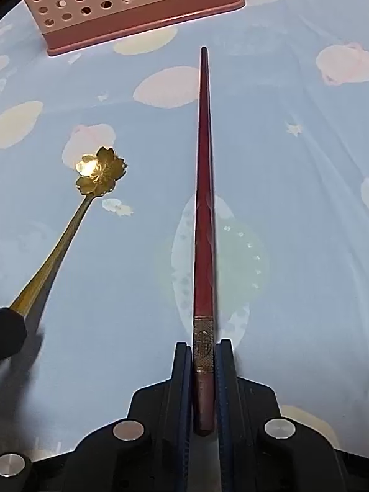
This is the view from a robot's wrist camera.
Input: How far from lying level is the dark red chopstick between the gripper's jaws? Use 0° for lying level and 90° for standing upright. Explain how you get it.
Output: Ends: lower (205, 436); upper (204, 46)
Axis, upper to lower (right, down, forward): (-0.03, 0.82, -0.58)
Up: (-0.25, -0.52, -0.82)
Result: 3°.
